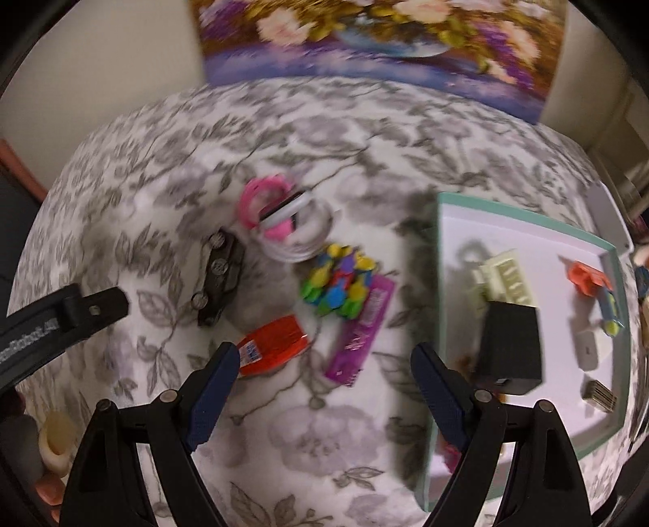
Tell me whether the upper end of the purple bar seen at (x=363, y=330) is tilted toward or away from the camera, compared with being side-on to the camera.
Away from the camera.
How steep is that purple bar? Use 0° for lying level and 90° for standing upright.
1 degree.
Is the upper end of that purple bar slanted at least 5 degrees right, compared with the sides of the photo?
Yes.
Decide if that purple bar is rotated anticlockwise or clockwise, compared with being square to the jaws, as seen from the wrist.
Clockwise.
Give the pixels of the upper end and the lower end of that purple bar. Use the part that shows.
(x=390, y=277) and (x=334, y=382)
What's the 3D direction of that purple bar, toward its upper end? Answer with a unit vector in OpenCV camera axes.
[0.49, -0.82, 0.29]
